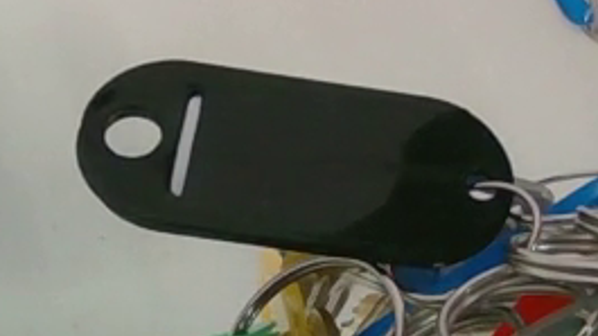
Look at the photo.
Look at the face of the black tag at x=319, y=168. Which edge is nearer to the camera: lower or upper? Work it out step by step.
Normal (right, down, forward): [0.15, -0.35, -0.92]
Result: the lower edge
